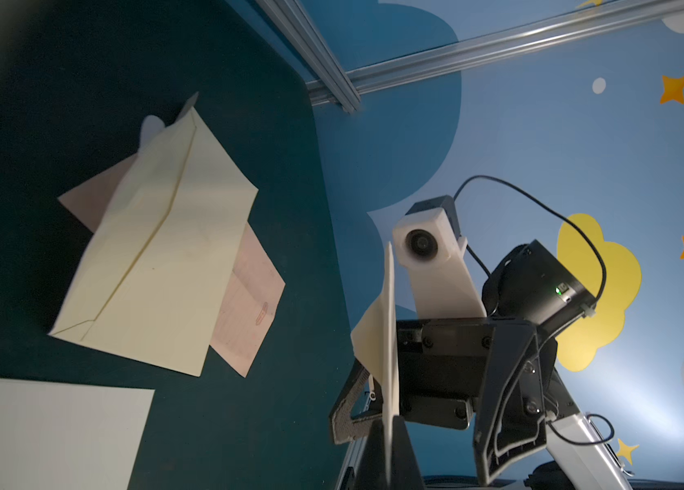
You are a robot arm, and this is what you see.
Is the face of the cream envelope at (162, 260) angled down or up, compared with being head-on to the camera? up
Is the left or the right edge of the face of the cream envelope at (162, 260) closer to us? left
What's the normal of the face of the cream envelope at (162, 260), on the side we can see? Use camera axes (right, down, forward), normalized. (0.94, -0.13, -0.33)
